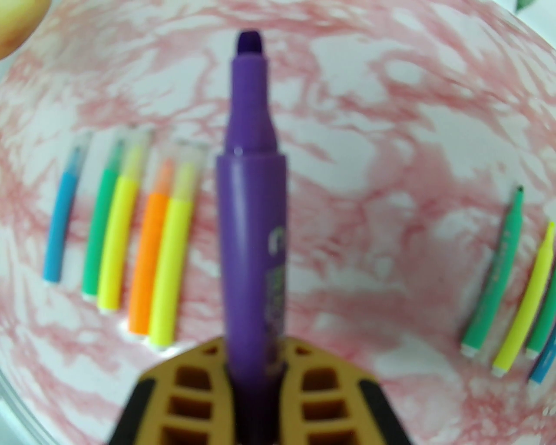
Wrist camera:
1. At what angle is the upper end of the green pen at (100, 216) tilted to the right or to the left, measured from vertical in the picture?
right by 12°
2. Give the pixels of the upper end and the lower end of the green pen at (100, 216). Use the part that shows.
(122, 134) and (88, 300)
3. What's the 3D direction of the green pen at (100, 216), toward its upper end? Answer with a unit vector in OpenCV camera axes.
x=0.12, y=-0.97, z=0.19
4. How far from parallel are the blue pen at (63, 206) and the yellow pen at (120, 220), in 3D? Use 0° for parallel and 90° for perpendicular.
0°
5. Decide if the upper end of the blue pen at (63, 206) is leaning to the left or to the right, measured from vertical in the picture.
right
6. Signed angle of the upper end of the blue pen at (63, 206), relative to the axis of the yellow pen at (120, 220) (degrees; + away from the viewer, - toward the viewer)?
0
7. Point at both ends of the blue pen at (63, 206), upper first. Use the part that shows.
(85, 130) and (51, 283)
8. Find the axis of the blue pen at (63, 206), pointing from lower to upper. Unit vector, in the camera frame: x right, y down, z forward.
x=0.12, y=-0.97, z=0.19
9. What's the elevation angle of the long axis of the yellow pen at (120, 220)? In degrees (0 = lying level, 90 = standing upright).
2°
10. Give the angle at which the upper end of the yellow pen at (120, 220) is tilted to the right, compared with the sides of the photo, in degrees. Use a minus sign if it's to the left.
11
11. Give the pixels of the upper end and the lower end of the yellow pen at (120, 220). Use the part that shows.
(143, 128) and (107, 313)
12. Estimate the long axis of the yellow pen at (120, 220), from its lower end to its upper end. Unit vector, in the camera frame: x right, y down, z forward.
x=0.12, y=-0.97, z=0.19
